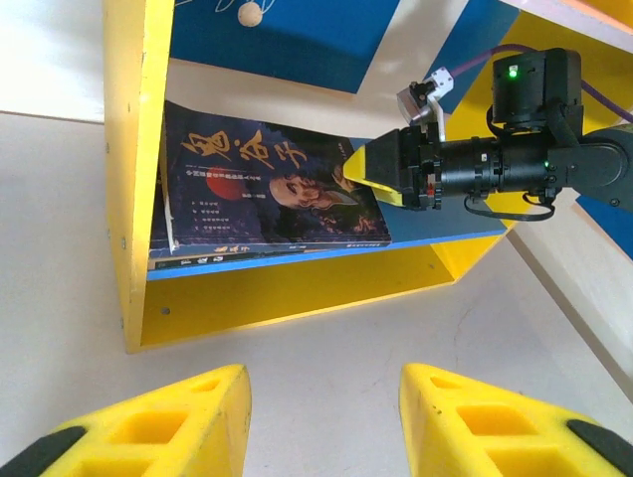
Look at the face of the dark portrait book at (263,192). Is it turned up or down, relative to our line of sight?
up
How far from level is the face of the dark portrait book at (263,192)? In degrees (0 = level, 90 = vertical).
10°
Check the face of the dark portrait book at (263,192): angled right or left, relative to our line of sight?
right
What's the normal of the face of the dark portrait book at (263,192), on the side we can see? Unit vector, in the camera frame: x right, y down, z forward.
x=0.41, y=-0.50, z=-0.76
